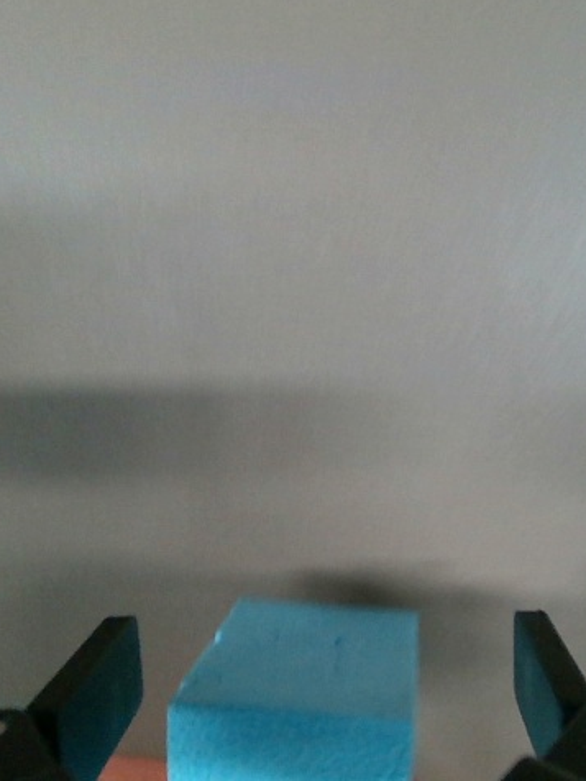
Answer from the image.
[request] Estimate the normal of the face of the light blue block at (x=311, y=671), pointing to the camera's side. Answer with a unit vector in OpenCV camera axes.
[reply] x=0.05, y=-0.99, z=-0.10
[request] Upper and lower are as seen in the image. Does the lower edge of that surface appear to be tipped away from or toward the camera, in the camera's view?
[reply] Toward the camera.
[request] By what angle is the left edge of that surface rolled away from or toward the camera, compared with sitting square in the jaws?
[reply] Toward the camera by 4 degrees.
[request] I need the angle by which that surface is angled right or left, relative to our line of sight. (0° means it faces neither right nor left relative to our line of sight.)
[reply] Right by 4 degrees.
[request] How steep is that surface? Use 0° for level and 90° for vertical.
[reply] 88 degrees.
